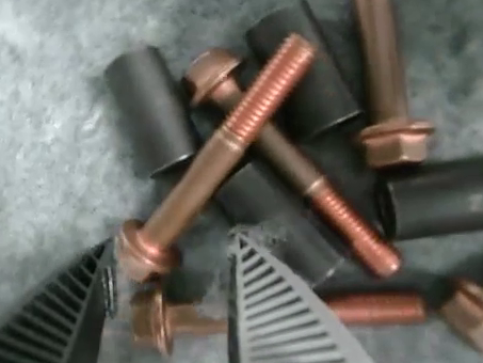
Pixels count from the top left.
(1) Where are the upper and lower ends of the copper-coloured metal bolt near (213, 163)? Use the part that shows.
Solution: (307, 41) and (128, 275)
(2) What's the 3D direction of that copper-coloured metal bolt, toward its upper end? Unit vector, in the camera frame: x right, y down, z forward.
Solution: (0.61, -0.78, -0.17)
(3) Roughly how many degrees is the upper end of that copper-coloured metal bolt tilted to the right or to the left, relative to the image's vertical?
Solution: To the right by 38°
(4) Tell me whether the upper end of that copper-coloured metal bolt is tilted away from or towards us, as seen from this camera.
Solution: Towards us
